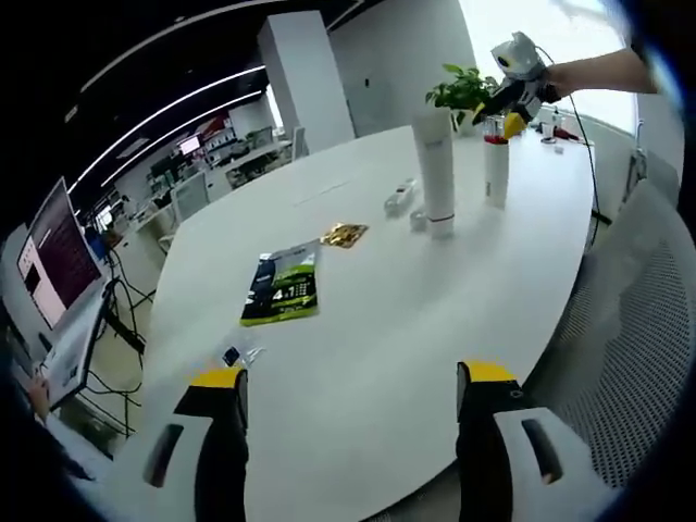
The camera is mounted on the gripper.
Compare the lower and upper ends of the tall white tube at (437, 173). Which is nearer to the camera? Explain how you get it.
Ends: lower (440, 237); upper (430, 110)
Axis, upper to lower (right, down, forward): (0.23, 0.77, 0.59)
Result: The upper end

